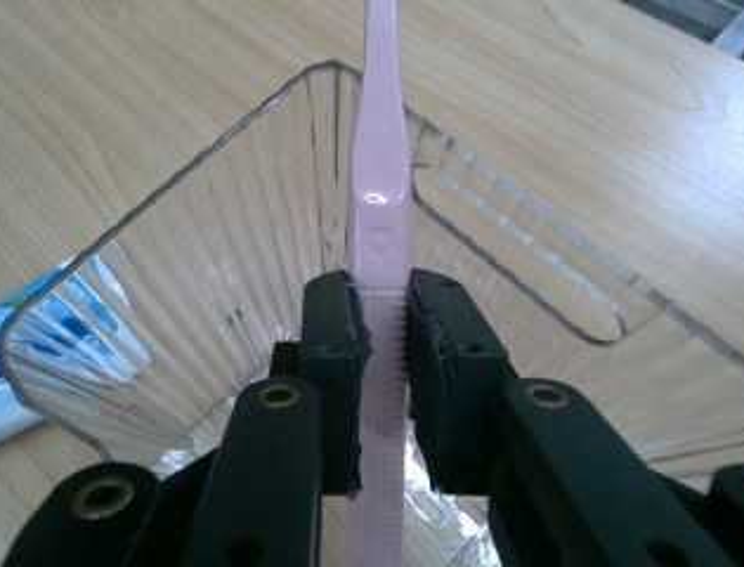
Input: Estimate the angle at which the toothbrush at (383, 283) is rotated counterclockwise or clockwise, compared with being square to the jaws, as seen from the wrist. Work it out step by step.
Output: Ends: upper (379, 0); lower (386, 565)
Axis, lower to upper (right, down, forward): x=-0.02, y=-0.99, z=-0.14
Fingers: x=-0.07, y=-0.31, z=0.95
Result: 2 deg CCW
